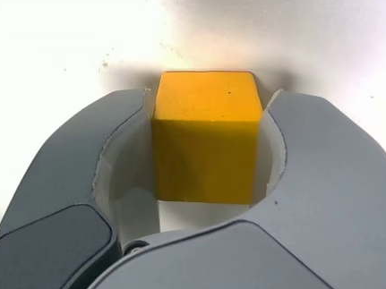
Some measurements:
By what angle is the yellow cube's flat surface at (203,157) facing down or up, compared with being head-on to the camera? Down by 30°
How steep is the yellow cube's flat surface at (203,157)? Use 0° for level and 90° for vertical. 8°
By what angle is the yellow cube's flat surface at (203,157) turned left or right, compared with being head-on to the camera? Right by 2°
